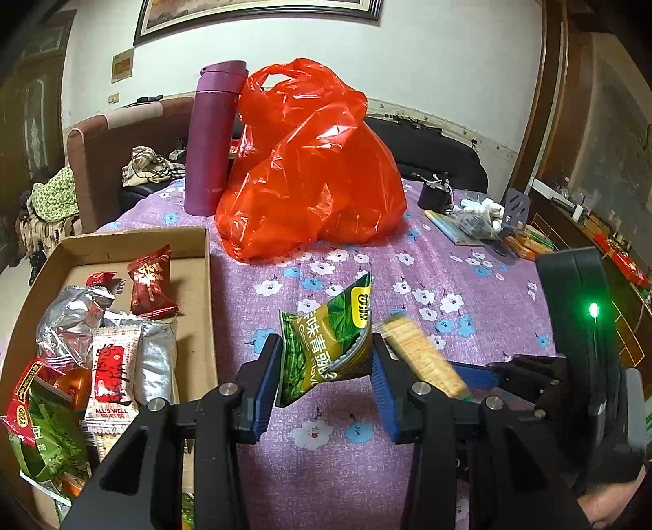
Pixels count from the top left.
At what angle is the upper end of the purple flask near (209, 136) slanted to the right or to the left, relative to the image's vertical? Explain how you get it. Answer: Ends: upper (226, 58); lower (202, 216)
Result: Right by 8 degrees.
